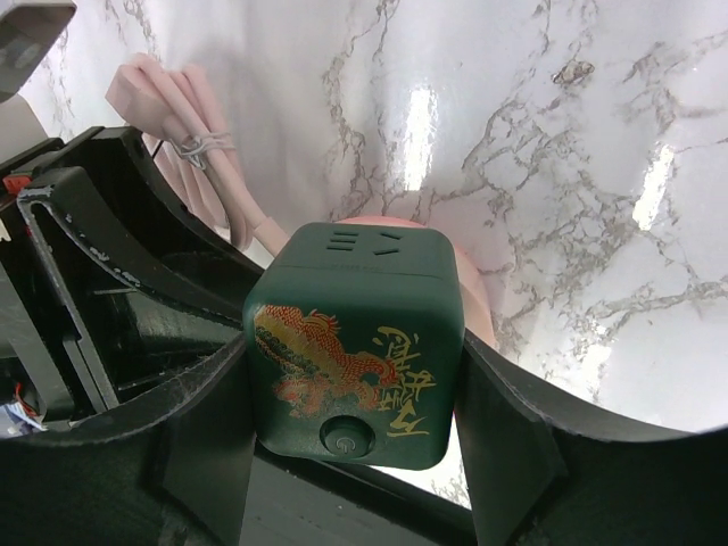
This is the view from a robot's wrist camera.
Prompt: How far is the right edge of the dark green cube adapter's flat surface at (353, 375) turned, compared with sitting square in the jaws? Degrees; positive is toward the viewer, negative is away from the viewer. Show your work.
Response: Normal (right, down, forward): (-0.07, 0.43, -0.90)
Line between the fingertips: (1.00, -0.01, 0.01)
Result: 5

